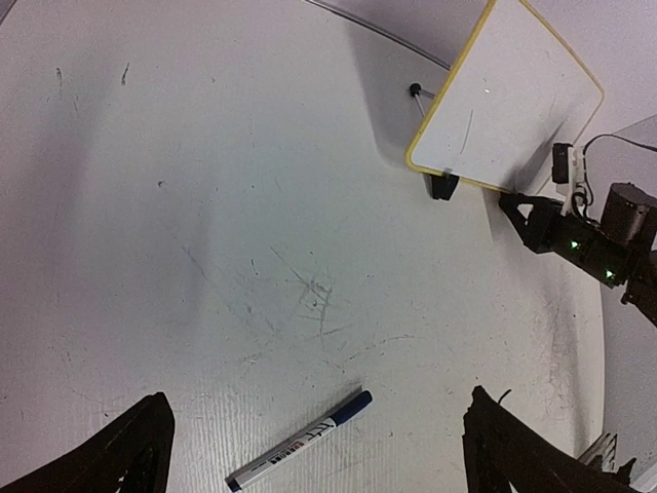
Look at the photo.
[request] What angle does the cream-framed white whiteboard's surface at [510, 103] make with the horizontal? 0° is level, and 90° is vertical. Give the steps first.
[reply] Normal (right, down, forward): x=0.32, y=0.74, z=-0.60
Up: x=0.49, y=-0.23, z=-0.84
Result: 61°.
